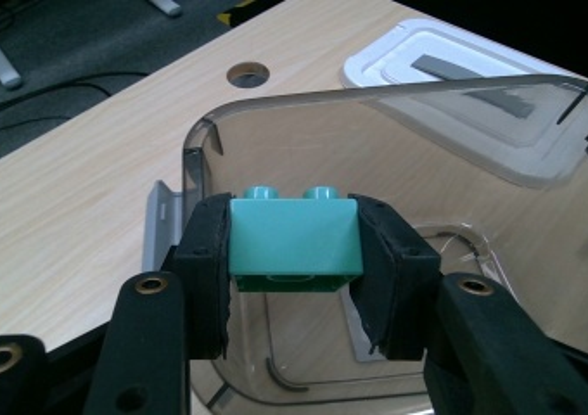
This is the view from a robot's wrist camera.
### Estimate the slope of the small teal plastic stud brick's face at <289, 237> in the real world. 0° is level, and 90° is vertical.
16°.

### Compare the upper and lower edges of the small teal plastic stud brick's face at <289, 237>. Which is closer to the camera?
The lower edge.

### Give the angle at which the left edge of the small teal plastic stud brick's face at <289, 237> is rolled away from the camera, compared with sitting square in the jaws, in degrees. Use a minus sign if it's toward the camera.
0

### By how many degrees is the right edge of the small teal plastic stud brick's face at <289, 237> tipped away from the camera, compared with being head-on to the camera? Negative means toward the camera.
4

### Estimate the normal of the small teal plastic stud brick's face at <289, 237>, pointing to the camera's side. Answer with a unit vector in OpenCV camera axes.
x=0.09, y=-0.32, z=-0.94

